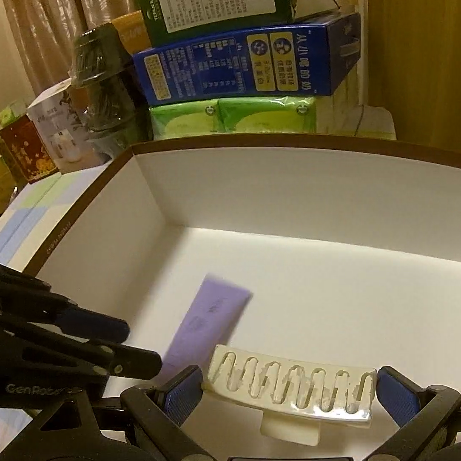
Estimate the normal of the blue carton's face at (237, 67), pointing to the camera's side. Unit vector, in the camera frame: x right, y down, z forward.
x=-0.43, y=0.68, z=-0.59
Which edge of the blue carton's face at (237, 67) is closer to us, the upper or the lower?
upper
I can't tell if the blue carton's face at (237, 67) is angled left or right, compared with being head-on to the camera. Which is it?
left
